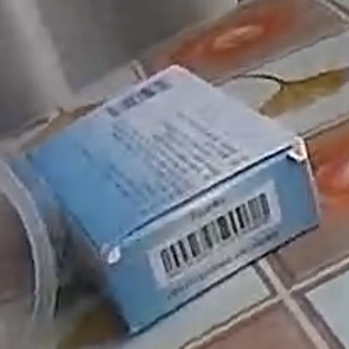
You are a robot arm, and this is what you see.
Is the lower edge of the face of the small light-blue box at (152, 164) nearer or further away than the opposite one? Nearer
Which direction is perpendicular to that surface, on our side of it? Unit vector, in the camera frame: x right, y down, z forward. [-0.37, -0.85, -0.37]
